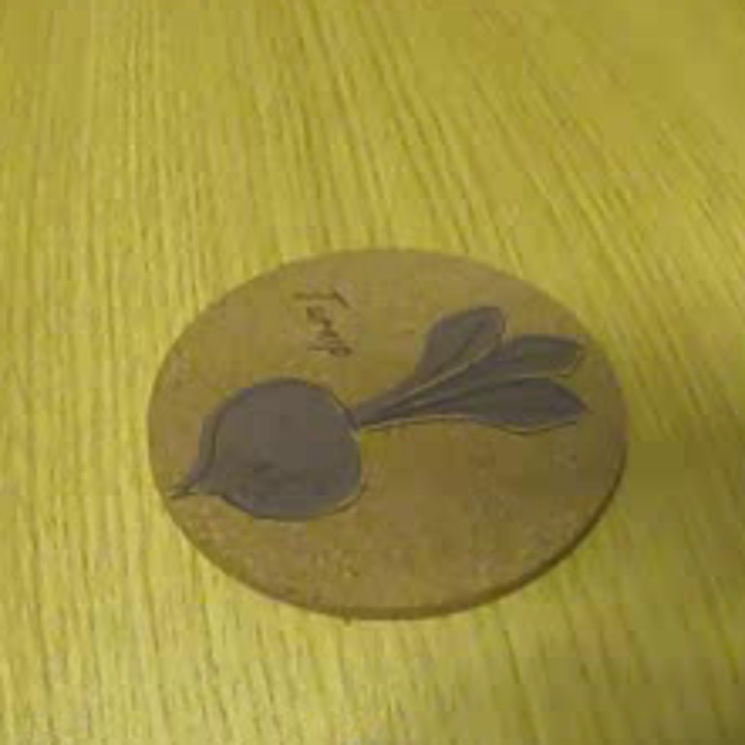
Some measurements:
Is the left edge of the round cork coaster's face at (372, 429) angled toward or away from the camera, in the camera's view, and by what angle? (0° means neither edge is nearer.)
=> 1 degree away from the camera
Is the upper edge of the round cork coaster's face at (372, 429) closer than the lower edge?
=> no
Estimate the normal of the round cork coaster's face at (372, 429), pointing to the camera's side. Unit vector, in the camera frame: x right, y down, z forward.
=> x=-0.02, y=-0.62, z=-0.79
